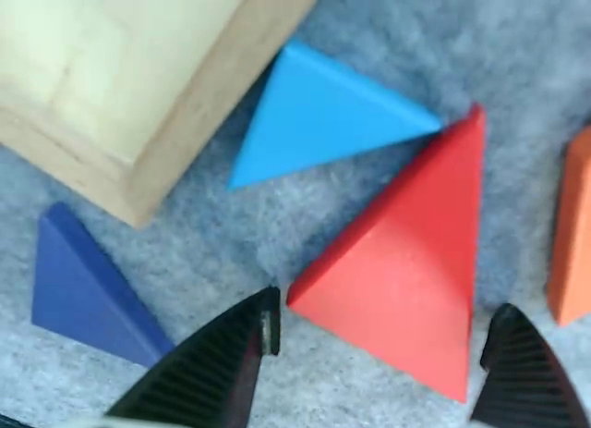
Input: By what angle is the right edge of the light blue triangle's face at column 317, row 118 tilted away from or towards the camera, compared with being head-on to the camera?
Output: towards by 3°
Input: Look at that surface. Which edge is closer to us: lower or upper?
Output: upper
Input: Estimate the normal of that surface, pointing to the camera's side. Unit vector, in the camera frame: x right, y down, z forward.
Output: x=-0.09, y=0.55, z=-0.83
